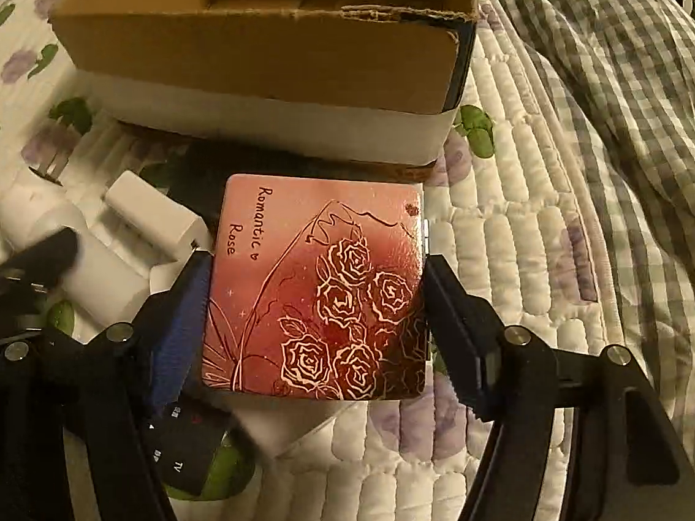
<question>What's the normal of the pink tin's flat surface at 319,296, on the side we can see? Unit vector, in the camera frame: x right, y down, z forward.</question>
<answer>[0.10, -0.24, -0.96]</answer>
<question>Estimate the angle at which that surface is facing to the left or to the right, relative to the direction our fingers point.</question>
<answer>to the right by 2°</answer>
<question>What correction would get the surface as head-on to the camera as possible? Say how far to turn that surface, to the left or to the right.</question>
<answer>turn it to the left by 2°</answer>
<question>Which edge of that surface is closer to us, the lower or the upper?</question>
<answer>the lower edge</answer>
